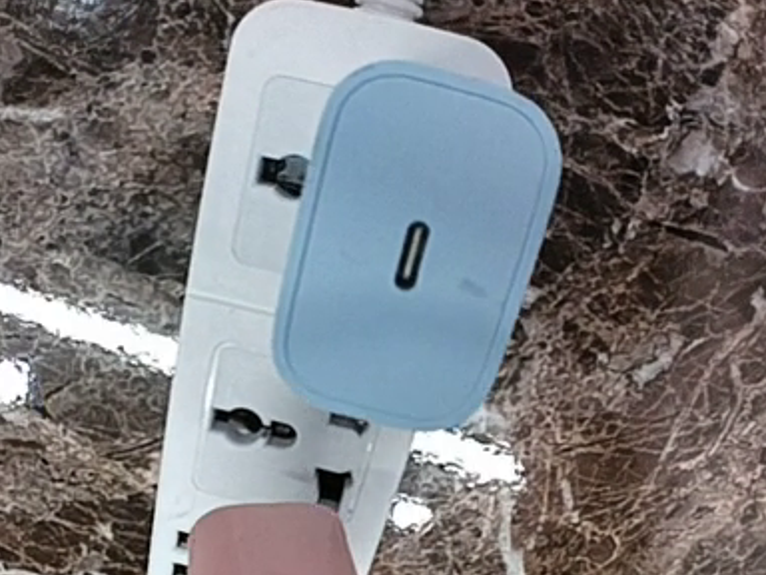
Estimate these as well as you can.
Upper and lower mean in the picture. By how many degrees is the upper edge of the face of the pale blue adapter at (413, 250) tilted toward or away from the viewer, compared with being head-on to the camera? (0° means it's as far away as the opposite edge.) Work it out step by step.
Normal (right, down, forward): [-0.04, 0.25, -0.97]
Result: Toward by 12 degrees

